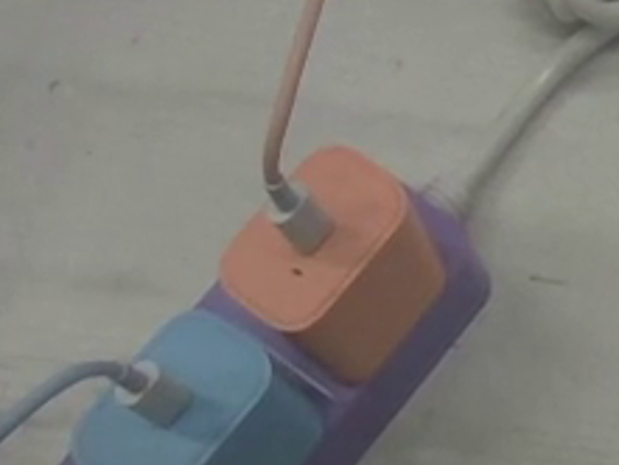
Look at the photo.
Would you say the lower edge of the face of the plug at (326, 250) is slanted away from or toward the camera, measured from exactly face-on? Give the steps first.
Normal (right, down, forward): [-0.29, -0.37, -0.88]
Result: Toward
